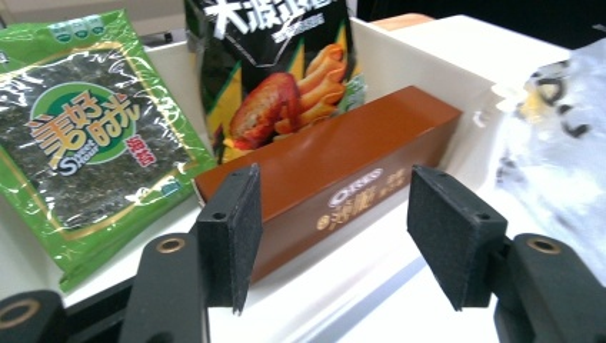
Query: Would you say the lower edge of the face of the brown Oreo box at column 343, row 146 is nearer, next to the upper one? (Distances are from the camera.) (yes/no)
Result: yes
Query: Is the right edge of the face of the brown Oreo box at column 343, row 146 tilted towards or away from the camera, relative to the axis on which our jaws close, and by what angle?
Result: away by 2 degrees
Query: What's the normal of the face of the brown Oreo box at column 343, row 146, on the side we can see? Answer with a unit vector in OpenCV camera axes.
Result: x=0.04, y=-0.71, z=-0.71
